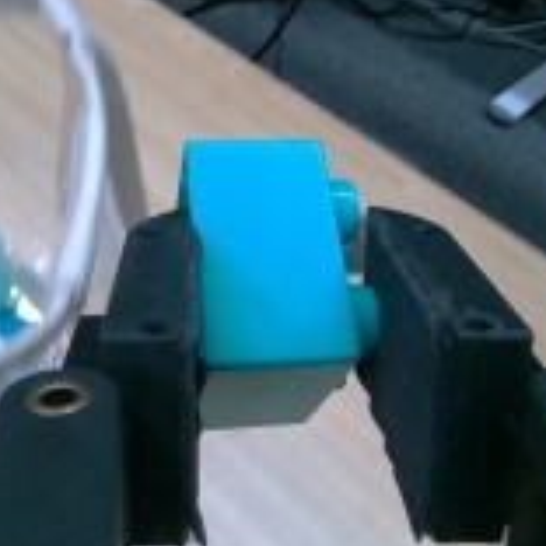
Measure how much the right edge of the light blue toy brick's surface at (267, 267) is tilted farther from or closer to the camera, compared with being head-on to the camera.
farther by 8°

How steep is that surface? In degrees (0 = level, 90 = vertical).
12°

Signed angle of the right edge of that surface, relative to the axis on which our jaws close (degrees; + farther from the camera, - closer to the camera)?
3

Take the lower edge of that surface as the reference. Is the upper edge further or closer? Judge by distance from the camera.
further

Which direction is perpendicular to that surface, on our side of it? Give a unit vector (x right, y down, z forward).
(0.12, -0.48, -0.87)

